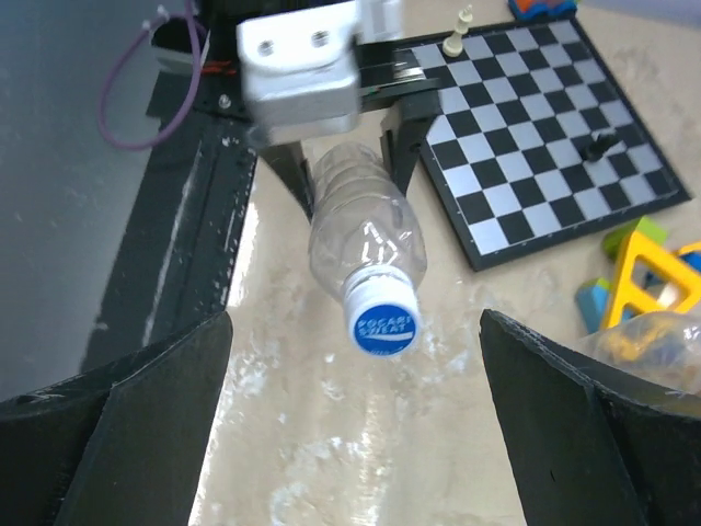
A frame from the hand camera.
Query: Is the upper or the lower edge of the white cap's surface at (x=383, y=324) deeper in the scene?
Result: lower
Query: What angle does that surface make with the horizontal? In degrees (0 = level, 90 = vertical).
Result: 43°
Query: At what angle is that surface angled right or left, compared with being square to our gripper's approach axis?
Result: 4° right
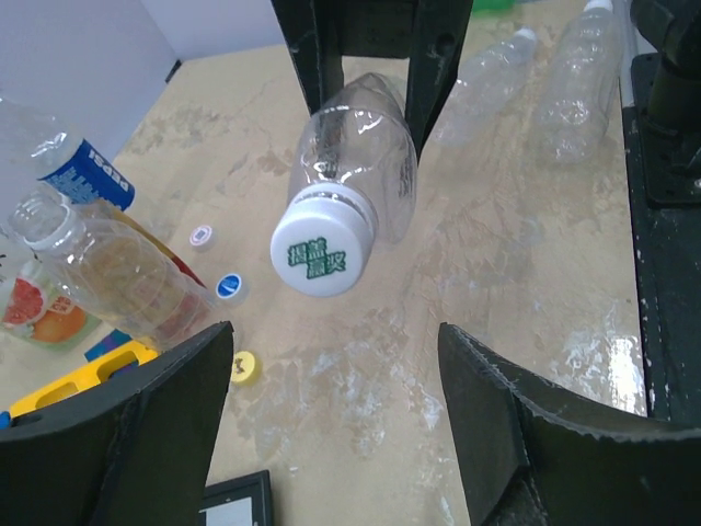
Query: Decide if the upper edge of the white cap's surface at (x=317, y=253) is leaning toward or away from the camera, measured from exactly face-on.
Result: toward
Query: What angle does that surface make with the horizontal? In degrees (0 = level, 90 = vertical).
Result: 64°
